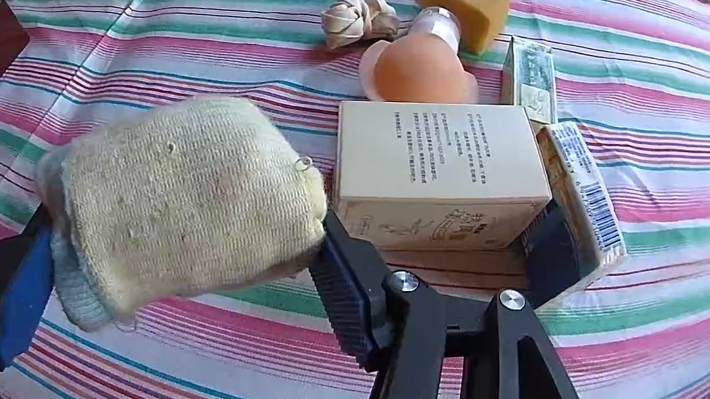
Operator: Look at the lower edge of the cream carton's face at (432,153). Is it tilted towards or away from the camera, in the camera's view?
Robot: towards
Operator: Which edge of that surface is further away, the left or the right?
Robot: right
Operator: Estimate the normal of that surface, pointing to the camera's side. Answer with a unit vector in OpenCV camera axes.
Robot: [0.11, -0.50, -0.86]
